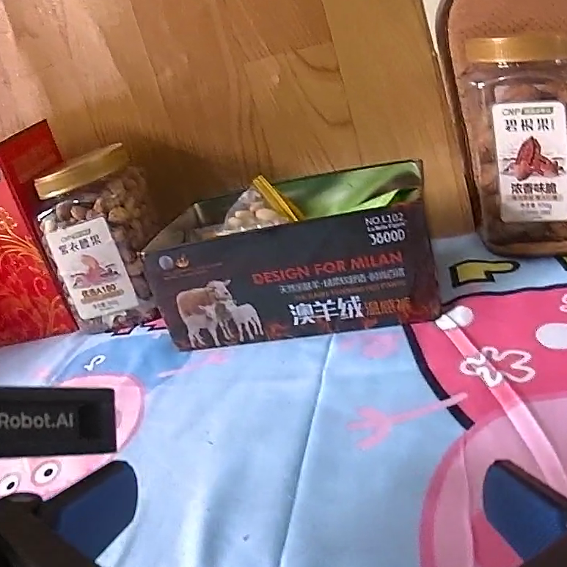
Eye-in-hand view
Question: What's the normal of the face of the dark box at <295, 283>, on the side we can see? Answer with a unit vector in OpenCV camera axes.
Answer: x=-0.22, y=0.43, z=-0.87

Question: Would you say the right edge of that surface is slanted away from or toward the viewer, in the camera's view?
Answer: Toward the viewer

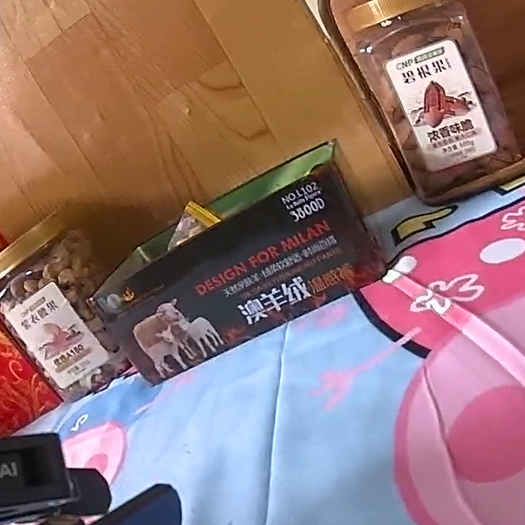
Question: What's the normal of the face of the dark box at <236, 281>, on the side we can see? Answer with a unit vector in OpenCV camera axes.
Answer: x=-0.13, y=0.36, z=-0.92

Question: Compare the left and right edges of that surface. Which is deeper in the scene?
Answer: The left edge

